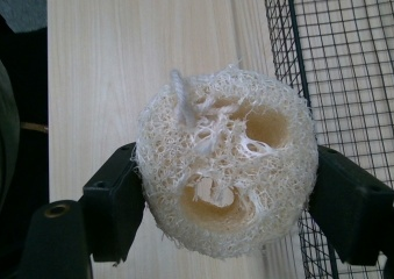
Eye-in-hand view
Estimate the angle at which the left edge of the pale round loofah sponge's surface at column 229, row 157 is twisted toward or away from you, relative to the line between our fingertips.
away by 1 degree

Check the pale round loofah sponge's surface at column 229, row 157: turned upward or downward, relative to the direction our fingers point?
up

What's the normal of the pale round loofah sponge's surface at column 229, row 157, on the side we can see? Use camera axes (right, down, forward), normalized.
x=-0.01, y=-0.04, z=-1.00

